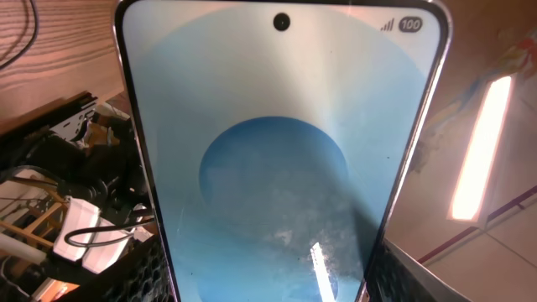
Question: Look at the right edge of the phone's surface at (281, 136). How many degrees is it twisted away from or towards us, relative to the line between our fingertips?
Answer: 1° towards

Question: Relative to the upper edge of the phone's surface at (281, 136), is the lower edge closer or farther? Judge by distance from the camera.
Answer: Farther

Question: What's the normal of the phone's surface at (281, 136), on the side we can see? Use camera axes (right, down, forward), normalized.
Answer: x=-0.02, y=0.40, z=-0.91

